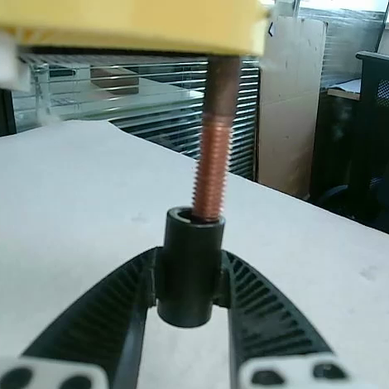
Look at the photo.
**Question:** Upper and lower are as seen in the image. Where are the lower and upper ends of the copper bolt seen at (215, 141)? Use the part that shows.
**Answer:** (205, 221) and (225, 55)

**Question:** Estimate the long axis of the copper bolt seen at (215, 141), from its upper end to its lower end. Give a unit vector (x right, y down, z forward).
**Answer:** [-0.11, 0.99, 0.10]

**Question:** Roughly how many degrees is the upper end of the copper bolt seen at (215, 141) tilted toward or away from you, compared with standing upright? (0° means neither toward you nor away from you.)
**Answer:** Away by 19°

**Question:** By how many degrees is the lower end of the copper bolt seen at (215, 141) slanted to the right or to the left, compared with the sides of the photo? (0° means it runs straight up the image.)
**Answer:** Left by 7°

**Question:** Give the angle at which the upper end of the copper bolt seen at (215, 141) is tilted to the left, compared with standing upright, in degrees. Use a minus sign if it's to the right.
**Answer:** 0

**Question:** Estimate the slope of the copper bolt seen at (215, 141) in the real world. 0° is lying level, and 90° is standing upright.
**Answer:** 71°

